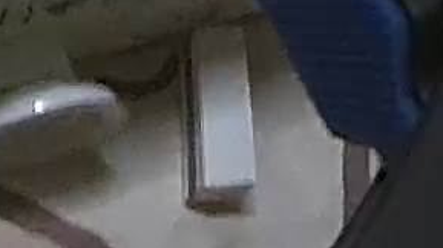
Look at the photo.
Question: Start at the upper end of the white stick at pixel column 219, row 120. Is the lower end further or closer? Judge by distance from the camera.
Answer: closer

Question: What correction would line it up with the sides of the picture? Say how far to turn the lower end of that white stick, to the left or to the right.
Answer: turn it to the left by 2°

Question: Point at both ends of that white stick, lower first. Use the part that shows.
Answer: column 221, row 214 and column 214, row 26

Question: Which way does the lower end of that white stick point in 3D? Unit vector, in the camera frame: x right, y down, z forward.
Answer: [0.10, 0.92, -0.38]

